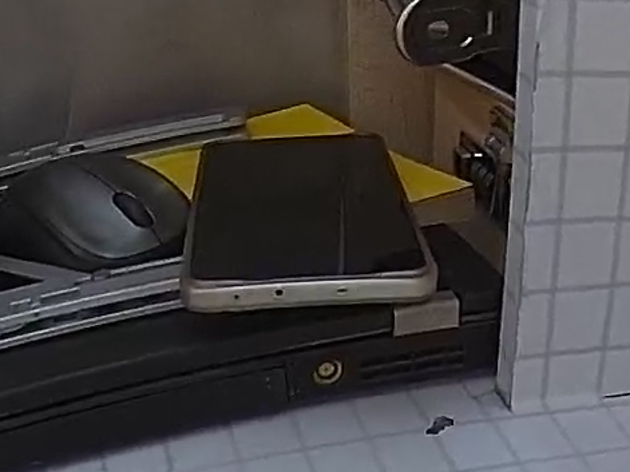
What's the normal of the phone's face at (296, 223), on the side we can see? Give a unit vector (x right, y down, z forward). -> [-0.03, -0.93, -0.37]
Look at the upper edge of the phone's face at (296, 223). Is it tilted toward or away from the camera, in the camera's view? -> Away.
